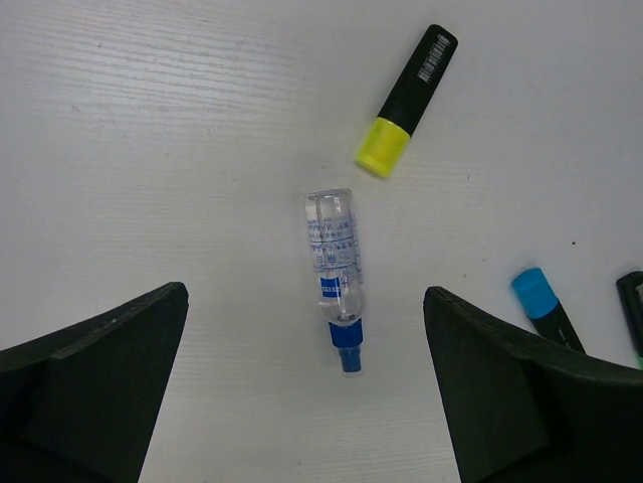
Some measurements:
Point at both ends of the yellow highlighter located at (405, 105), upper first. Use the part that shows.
(446, 29) and (370, 171)
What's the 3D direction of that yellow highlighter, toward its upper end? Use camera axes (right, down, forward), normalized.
[0.47, -0.88, -0.01]
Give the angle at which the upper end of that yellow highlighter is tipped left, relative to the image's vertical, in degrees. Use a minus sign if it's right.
-28
